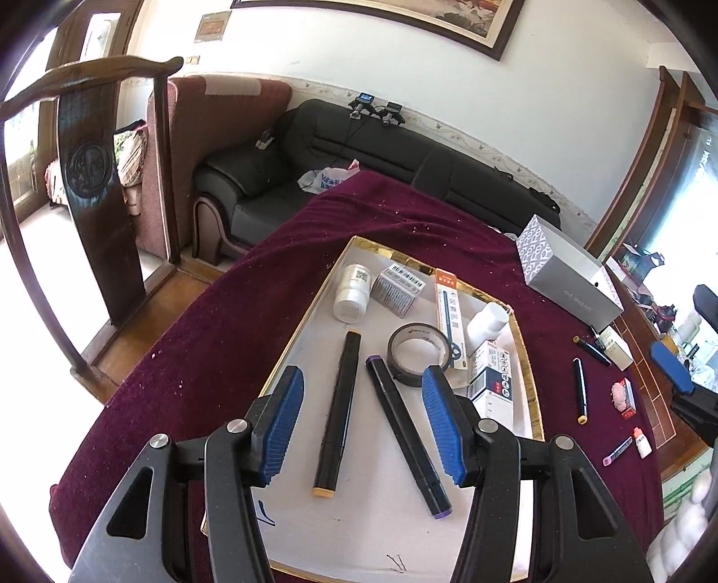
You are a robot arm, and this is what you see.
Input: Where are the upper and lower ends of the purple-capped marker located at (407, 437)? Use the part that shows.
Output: (370, 356) and (445, 516)
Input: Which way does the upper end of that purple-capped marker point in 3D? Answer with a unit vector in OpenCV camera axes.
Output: [-0.35, -0.68, 0.64]
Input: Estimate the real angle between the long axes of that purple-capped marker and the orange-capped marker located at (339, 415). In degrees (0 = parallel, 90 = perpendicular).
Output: 29°
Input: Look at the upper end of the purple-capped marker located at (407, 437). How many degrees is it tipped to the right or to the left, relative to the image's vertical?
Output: 25° left
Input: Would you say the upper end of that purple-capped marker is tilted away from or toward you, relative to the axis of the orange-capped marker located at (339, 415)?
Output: Toward
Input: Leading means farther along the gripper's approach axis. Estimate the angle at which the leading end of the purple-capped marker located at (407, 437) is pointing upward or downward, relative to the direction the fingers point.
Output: 34° up
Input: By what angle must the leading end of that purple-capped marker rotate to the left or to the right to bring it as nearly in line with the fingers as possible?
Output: Turn it 24° right
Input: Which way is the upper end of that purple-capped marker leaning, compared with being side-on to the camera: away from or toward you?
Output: Away
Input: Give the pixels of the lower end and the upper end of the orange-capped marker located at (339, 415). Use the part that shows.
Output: (322, 497) and (355, 332)
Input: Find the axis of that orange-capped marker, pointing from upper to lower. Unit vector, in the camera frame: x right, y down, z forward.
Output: [-0.13, 0.61, -0.78]
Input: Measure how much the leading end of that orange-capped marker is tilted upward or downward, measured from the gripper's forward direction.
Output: 25° up
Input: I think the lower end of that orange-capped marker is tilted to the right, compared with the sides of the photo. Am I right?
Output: No
